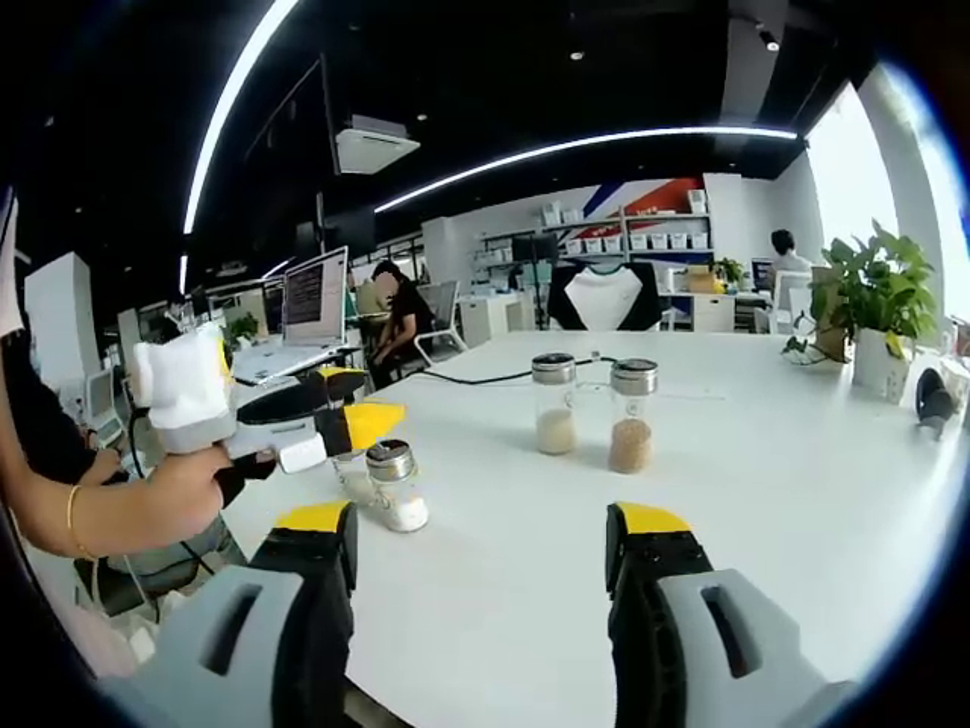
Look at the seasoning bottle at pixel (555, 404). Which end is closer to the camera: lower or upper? Upper.
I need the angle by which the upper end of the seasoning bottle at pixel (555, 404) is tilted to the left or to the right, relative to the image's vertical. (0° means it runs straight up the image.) Left by 1°.
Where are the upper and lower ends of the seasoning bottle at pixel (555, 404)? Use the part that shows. (554, 353) and (555, 454)
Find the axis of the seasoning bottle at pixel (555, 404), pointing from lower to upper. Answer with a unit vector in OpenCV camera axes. x=-0.09, y=-0.96, z=-0.27
